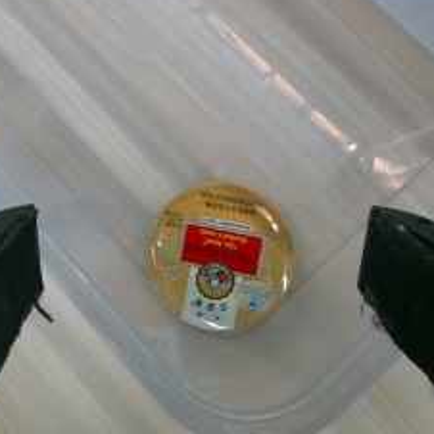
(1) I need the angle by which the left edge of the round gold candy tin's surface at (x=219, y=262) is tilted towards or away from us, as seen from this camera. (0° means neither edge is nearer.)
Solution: towards us by 4 degrees
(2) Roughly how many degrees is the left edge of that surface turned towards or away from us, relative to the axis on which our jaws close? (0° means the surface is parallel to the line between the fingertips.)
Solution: away from us by 4 degrees
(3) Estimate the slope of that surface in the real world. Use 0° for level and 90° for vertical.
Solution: 2 degrees
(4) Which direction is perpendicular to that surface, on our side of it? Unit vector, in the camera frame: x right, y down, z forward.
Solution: [0.06, -0.09, -0.99]
